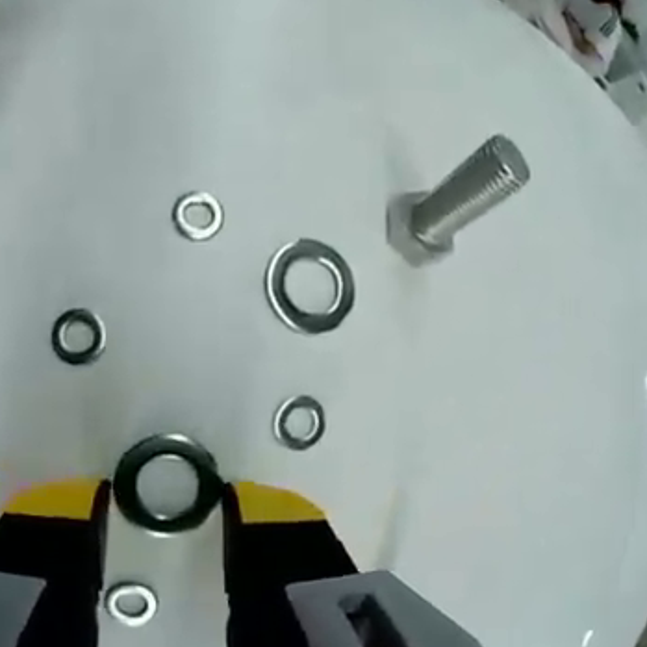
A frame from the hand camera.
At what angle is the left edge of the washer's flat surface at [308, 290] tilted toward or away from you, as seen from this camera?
22° toward me
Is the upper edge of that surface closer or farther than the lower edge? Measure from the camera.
Farther
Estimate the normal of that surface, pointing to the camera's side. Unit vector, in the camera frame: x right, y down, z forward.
x=0.40, y=-0.19, z=-0.89
